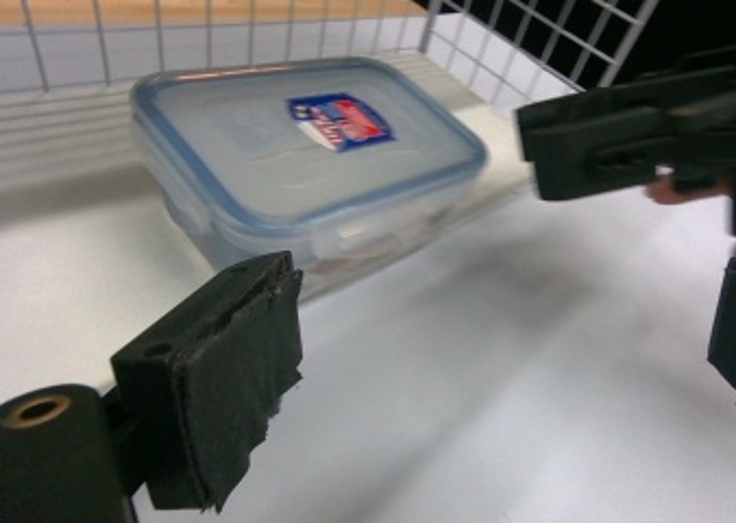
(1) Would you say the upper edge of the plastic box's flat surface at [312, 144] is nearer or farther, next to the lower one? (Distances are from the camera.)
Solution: farther
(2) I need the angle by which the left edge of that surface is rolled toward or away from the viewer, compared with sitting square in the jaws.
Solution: 19° toward
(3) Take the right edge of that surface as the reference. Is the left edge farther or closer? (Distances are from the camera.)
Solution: closer
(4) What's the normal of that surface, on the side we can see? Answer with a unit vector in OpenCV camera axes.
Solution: (0.18, -0.64, -0.74)
